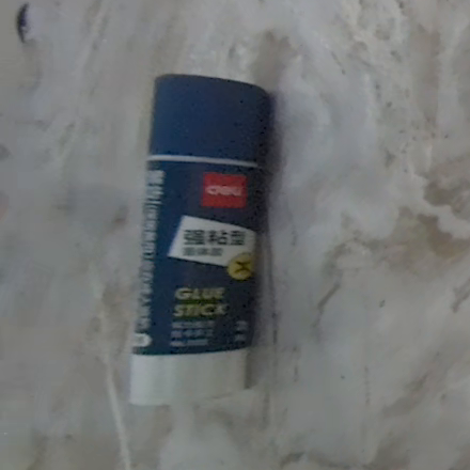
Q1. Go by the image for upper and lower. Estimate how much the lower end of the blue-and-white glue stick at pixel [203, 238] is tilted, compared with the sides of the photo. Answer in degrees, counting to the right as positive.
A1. -1

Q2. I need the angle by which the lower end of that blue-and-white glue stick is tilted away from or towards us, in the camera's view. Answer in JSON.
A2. {"direction": "none", "degrees": 0}

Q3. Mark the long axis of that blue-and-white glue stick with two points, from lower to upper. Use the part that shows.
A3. [199, 401] and [207, 77]

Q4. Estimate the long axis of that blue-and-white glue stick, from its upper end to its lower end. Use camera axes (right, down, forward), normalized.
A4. x=-0.01, y=1.00, z=-0.01

